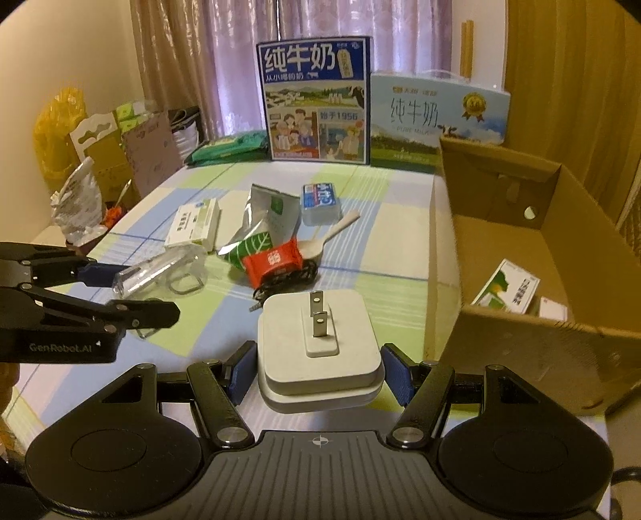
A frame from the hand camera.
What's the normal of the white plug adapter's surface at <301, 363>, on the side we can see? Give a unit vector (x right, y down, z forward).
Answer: [0.02, -0.77, -0.64]
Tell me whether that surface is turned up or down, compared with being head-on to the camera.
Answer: up
